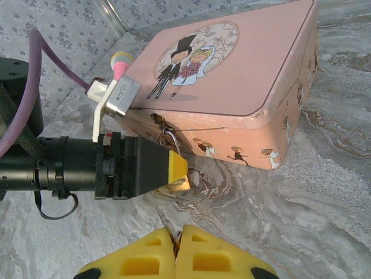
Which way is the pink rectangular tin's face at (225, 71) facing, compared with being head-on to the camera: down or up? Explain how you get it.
Normal (right, down, forward): x=-0.43, y=-0.61, z=-0.67
Result: up

